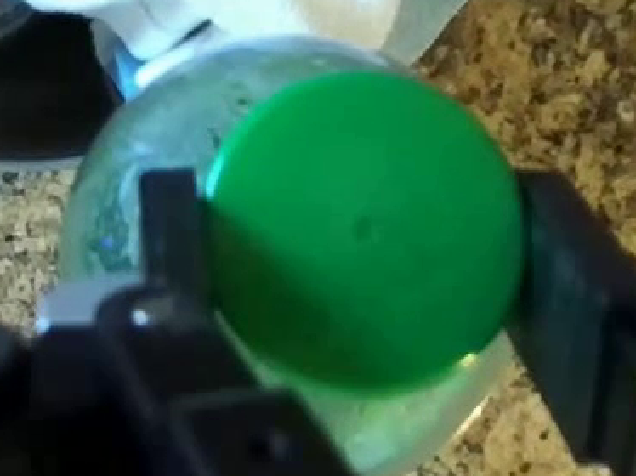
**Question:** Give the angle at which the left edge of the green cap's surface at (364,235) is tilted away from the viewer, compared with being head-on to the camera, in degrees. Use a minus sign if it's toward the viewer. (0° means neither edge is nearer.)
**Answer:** -14

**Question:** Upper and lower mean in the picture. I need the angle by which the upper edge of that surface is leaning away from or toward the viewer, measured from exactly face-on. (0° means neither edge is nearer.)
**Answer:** Away from the viewer by 8°.

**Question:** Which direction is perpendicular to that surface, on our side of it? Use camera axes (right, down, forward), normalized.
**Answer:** [0.20, -0.13, -0.97]

